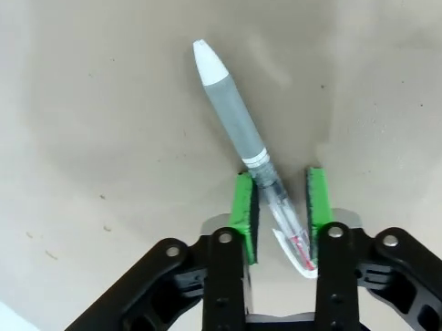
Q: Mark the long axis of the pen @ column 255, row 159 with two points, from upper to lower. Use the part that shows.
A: column 198, row 40 and column 315, row 276
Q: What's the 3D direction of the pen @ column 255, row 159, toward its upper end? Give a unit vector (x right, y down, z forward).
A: (-0.42, -0.75, -0.51)
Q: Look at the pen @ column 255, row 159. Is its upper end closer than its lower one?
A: yes
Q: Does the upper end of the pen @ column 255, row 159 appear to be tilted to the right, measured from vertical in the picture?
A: no
